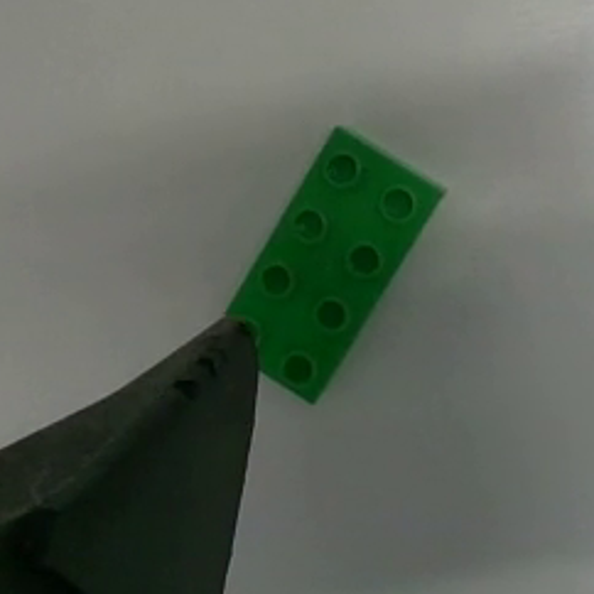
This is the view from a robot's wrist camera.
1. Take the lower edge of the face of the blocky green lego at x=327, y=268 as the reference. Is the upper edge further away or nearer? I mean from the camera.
nearer
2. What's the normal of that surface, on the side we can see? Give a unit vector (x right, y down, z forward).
(-0.21, 0.21, -0.96)
